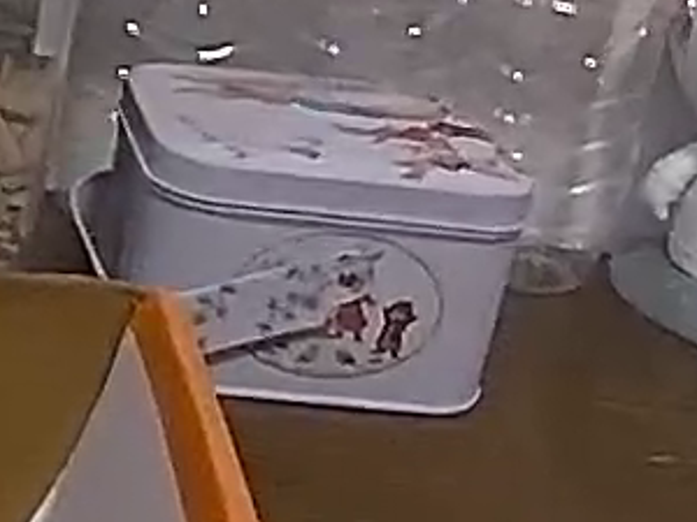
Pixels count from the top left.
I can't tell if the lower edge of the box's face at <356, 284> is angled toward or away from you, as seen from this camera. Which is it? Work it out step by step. Normal (right, down, forward): [0.30, 0.36, -0.88]
Result: away
